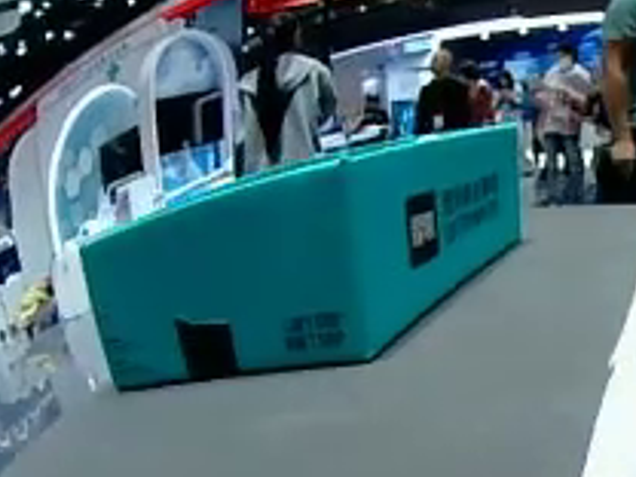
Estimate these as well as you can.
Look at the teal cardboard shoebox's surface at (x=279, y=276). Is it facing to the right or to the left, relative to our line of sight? Left.
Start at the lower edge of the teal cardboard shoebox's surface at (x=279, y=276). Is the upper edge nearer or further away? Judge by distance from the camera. Nearer.
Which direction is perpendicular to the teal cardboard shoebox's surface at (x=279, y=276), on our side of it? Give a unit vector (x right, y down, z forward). (-0.51, 0.23, -0.83)
